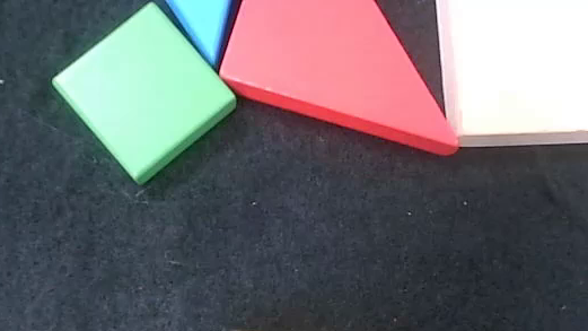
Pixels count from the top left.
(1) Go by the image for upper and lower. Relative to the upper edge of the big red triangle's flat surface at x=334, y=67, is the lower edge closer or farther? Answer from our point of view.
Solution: Closer.
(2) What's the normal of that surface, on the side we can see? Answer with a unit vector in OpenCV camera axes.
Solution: x=0.07, y=-0.31, z=-0.95
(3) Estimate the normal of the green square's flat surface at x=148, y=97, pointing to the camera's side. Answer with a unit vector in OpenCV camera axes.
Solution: x=0.10, y=-0.28, z=-0.95
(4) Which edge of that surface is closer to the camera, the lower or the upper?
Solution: Lower.
